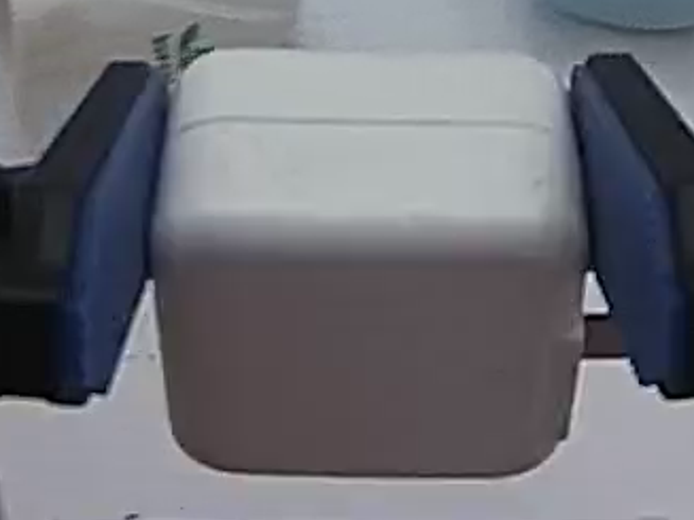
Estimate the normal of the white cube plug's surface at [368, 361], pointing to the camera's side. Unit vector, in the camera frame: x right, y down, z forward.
x=-0.01, y=0.66, z=-0.75

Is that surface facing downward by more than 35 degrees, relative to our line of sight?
yes

